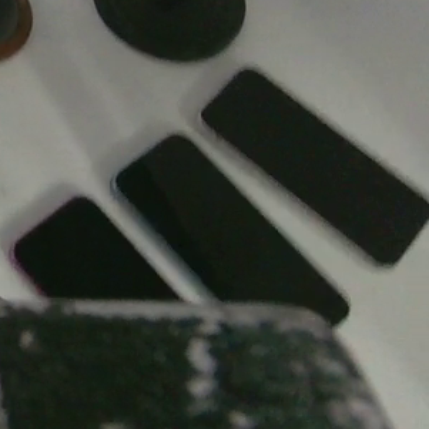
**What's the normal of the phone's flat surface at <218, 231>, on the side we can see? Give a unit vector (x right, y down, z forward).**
(0.50, -0.31, -0.81)

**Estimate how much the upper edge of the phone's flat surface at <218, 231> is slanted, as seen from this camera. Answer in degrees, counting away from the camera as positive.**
20

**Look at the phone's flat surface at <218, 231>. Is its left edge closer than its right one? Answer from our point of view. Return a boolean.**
true

